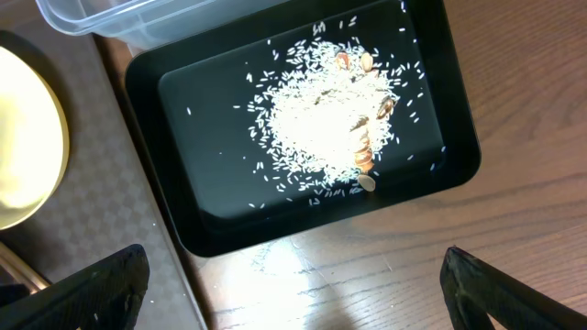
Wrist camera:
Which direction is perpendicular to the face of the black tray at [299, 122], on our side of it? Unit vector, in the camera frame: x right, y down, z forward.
(-0.02, 0.12, -0.99)
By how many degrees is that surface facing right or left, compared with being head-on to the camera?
0 degrees
